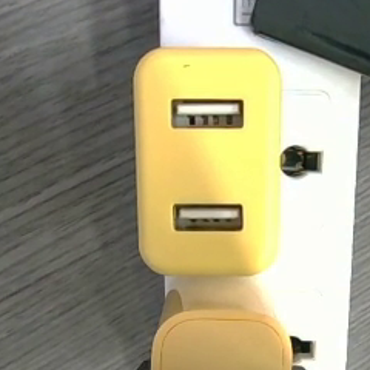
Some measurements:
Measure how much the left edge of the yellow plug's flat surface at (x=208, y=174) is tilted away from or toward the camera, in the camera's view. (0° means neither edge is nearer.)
Away by 1°

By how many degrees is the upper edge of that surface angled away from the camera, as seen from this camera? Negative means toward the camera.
-4

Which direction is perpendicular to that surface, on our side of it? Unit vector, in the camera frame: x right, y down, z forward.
x=-0.06, y=0.08, z=-0.99

